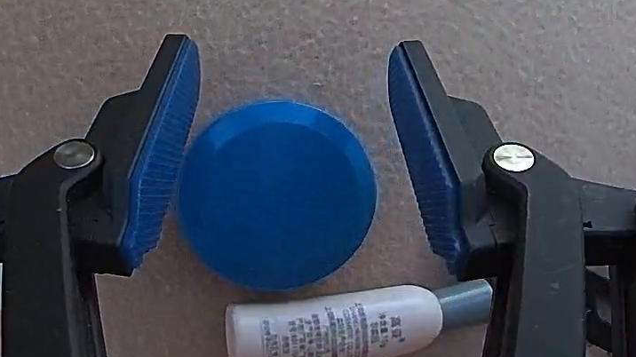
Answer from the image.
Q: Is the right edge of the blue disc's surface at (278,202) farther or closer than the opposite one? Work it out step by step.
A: Normal (right, down, forward): x=0.26, y=0.10, z=-0.96
Result: farther
